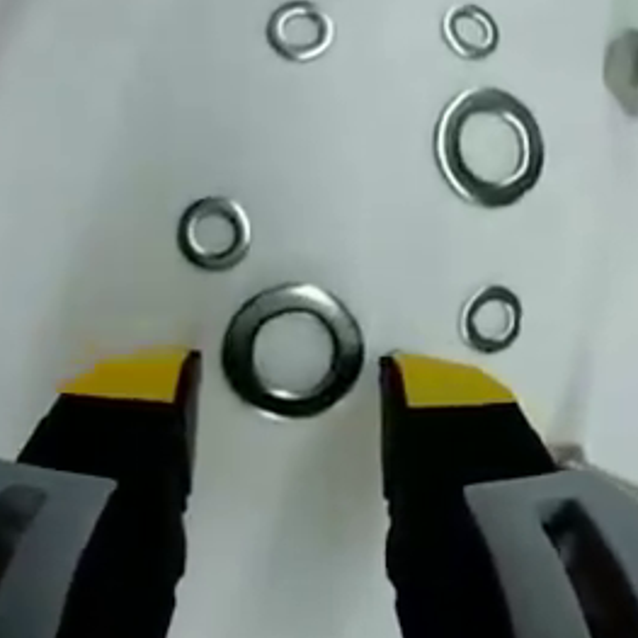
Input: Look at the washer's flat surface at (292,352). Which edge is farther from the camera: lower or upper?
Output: lower
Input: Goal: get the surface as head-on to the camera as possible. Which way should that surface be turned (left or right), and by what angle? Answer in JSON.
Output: {"turn": "left", "degrees": 4}
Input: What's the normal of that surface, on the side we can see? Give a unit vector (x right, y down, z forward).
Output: x=0.12, y=0.08, z=-0.99
